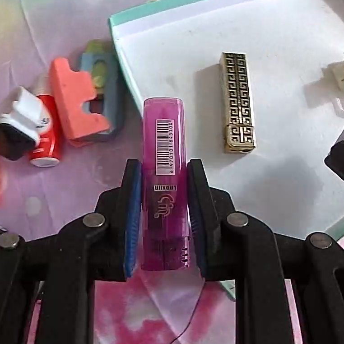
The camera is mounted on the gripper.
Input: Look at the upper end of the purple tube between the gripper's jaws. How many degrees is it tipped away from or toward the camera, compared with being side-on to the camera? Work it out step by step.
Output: Ends: upper (164, 97); lower (165, 270)
Axis, lower to upper (right, down, forward): x=-0.01, y=-1.00, z=0.09
Result: 3 degrees away from the camera
